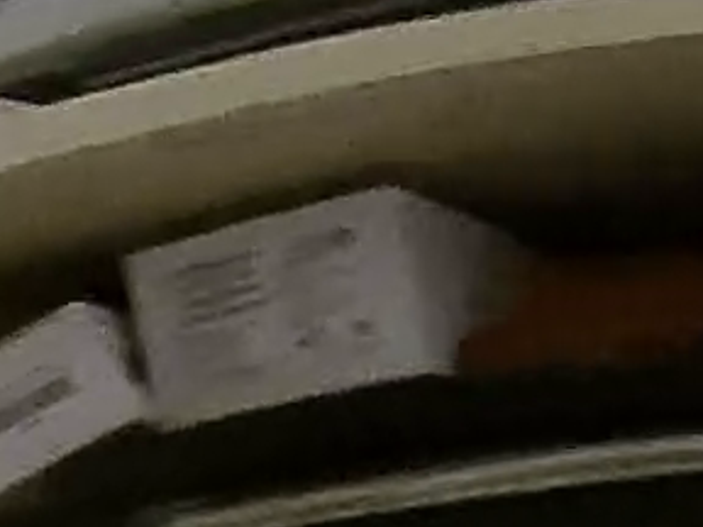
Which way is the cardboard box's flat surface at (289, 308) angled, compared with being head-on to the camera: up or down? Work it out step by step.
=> Normal (right, down, forward): x=-0.38, y=-0.17, z=-0.91
Result: Up
